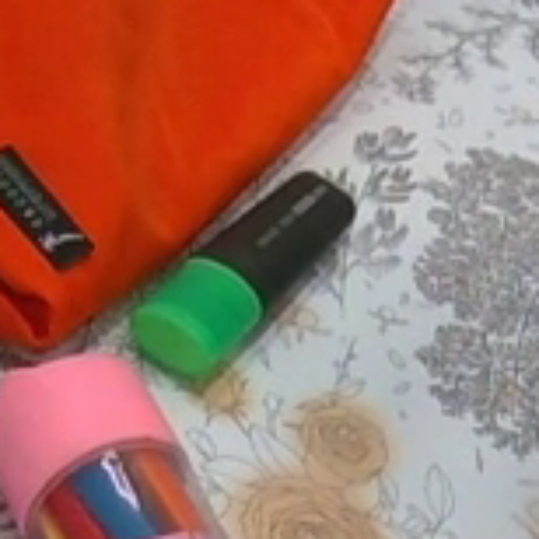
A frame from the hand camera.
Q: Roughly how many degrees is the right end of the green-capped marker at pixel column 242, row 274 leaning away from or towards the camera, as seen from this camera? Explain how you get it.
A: Ends: right column 339, row 182; left column 150, row 362
Axis, left to right (right, down, forward): [0.43, -0.39, 0.81]
Result: Away from the camera by 54°.
